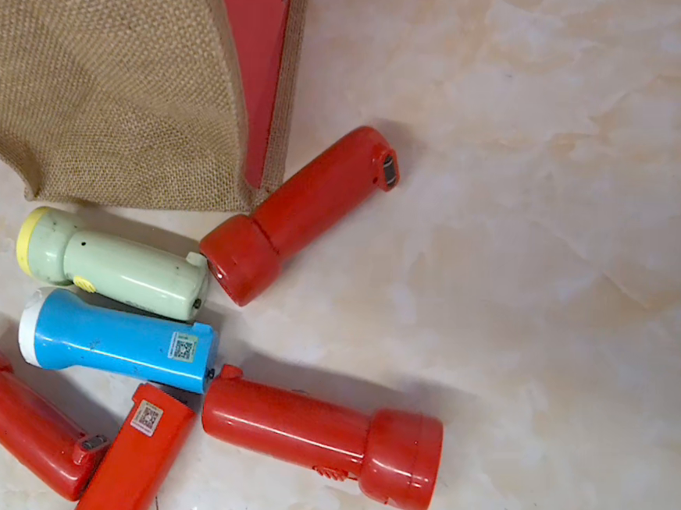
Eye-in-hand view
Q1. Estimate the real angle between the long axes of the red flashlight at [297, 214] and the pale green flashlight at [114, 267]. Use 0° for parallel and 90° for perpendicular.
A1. 59°

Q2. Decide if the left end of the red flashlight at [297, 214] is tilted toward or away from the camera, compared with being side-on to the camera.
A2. toward

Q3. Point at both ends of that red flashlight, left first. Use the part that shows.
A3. [217, 282] and [386, 138]

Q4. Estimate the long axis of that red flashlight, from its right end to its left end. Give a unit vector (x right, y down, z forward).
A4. x=-0.73, y=0.60, z=-0.32

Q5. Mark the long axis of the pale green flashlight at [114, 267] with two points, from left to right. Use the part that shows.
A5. [19, 234] and [203, 299]

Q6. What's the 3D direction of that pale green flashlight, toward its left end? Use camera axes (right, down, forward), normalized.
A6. x=-0.95, y=-0.30, z=0.02

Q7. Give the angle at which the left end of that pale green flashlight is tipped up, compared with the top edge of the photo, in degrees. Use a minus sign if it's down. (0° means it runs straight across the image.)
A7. 20

